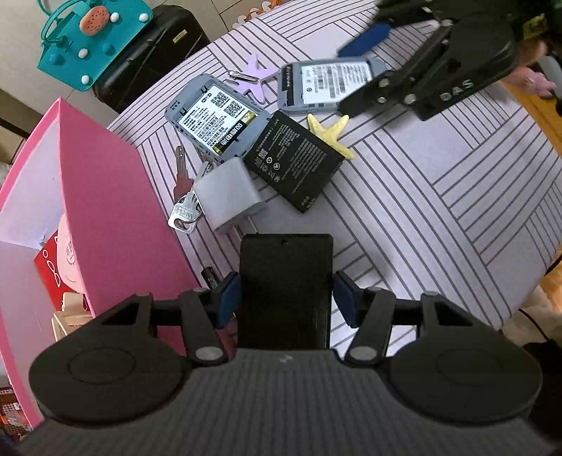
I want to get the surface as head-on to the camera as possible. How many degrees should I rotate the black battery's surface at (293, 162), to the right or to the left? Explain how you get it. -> Normal (right, down, forward): x=-0.45, y=0.11, z=-0.89
Result: turn it 24° to the right
